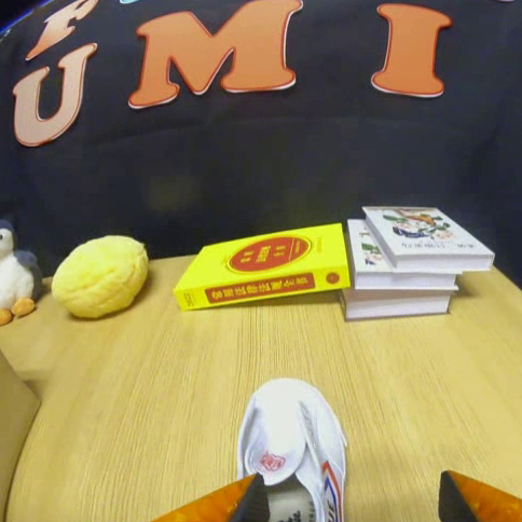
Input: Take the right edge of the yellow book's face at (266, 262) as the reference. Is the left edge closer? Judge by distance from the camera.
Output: no
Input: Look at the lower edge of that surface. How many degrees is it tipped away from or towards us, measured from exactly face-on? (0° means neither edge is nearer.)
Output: towards by 64°
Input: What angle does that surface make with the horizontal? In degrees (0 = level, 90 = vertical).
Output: 9°
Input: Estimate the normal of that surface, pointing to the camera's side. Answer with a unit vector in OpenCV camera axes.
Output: x=-0.25, y=-0.87, z=-0.42
